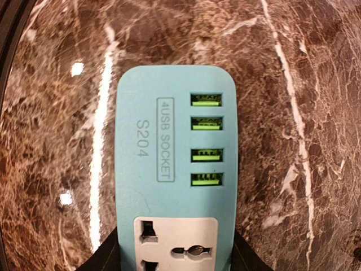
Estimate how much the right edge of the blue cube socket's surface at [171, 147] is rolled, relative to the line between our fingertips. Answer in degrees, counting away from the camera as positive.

0

